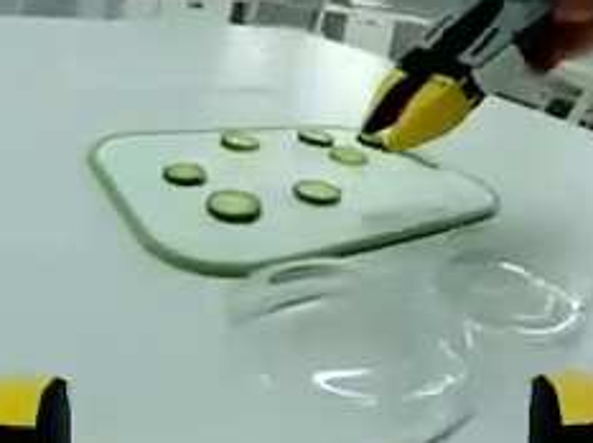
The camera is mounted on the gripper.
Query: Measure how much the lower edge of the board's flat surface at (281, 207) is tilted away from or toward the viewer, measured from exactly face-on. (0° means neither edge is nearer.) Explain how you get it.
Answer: Normal (right, down, forward): x=0.16, y=-0.89, z=-0.43
Result: toward the viewer by 65 degrees
